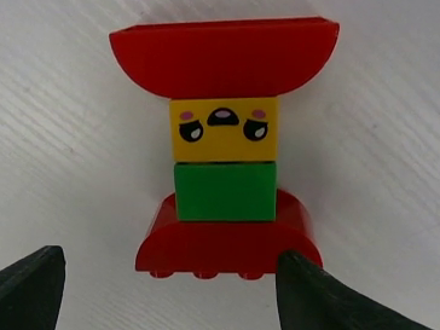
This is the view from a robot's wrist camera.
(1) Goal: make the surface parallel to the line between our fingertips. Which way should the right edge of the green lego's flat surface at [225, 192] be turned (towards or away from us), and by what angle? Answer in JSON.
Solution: {"turn": "away", "degrees": 6}
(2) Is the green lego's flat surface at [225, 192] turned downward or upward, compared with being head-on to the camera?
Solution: Down.
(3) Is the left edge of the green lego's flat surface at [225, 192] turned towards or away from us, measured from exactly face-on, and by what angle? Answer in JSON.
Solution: {"direction": "away", "degrees": 2}
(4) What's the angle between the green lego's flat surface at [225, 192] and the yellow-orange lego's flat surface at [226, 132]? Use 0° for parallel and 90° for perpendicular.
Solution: 0°.
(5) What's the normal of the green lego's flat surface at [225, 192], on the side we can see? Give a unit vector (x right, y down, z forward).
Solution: [-0.04, 0.33, -0.94]
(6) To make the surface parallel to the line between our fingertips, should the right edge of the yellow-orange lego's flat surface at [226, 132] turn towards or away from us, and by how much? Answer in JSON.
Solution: {"turn": "away", "degrees": 6}
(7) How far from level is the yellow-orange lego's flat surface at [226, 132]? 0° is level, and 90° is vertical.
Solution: 0°.
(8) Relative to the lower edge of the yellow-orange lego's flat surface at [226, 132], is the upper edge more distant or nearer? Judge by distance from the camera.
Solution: Nearer.
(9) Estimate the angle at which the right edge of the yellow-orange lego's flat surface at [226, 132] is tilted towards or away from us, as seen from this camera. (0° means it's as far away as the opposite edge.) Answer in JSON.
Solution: {"direction": "towards", "degrees": 2}
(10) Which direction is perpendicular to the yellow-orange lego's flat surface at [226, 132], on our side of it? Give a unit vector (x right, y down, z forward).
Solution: [-0.04, 0.33, -0.94]
